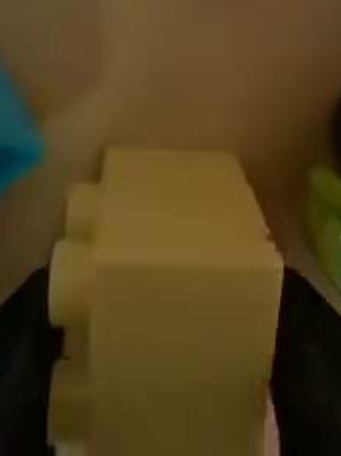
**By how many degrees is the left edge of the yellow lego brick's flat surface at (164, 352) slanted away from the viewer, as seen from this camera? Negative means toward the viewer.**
-2

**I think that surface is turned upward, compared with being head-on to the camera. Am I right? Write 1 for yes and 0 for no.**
0

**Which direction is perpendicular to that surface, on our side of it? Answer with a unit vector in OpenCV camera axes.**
(0.04, 0.45, -0.89)

